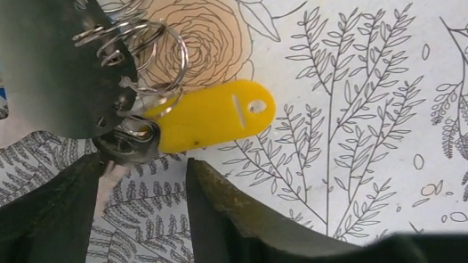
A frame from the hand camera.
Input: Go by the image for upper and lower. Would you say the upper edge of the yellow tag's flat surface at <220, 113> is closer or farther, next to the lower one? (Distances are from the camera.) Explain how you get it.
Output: Normal (right, down, forward): [0.27, 0.37, -0.89]
Result: closer
